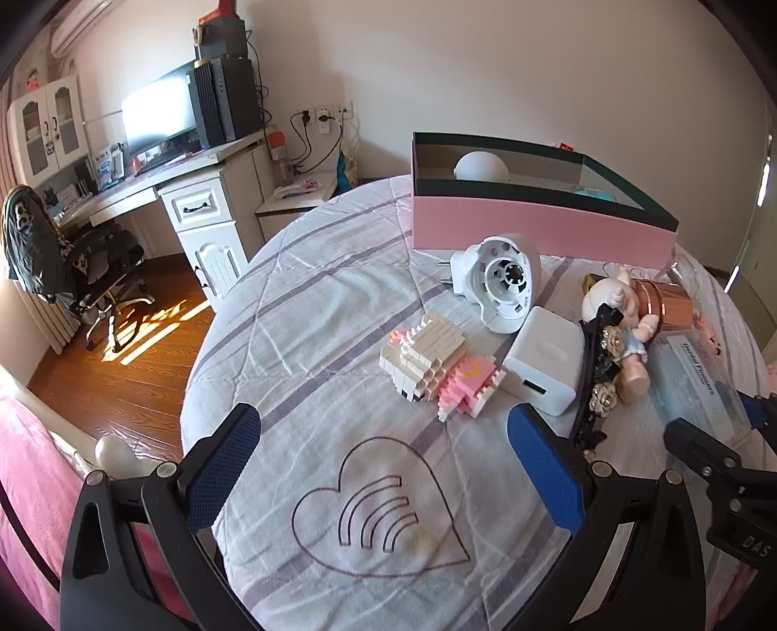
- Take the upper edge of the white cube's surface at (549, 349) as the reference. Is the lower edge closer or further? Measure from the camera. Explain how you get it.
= Normal (right, down, forward): x=0.00, y=-0.73, z=-0.68
Result: closer
